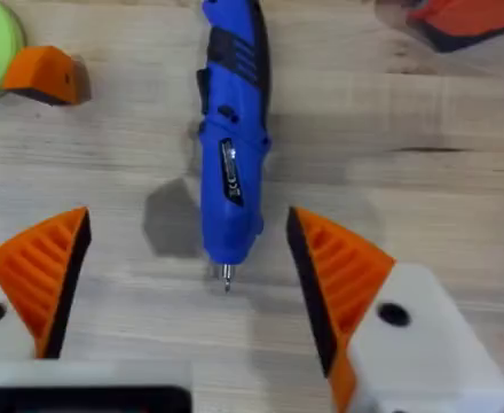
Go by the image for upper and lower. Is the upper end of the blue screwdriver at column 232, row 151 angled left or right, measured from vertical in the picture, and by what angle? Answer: Right by 3 degrees.
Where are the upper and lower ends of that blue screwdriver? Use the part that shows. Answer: column 239, row 0 and column 226, row 290
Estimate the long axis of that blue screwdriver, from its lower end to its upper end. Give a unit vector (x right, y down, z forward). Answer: (0.05, -1.00, -0.07)
